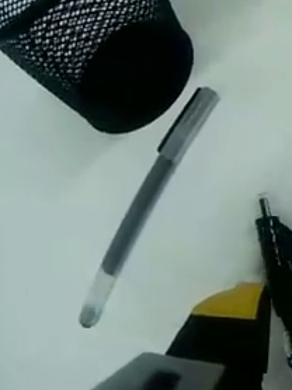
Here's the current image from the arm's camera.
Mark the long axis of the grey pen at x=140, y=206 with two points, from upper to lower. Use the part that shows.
x=210, y=88 and x=86, y=328
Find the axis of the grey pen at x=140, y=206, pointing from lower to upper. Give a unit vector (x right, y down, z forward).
[0.49, -0.86, -0.12]
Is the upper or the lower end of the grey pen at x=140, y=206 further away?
The lower end.
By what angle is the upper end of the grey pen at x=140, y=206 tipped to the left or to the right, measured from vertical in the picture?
To the right by 27°.
